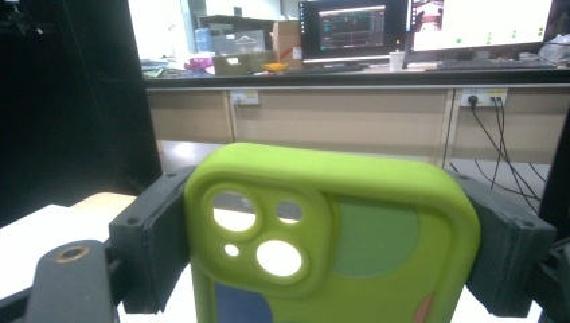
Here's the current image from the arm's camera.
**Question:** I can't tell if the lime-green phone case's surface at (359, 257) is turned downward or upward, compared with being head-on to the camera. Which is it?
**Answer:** Down

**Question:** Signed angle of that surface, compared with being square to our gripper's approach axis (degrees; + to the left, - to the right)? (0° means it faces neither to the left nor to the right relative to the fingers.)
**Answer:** 8

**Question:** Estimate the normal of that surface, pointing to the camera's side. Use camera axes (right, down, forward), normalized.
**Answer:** (-0.13, 0.29, -0.95)

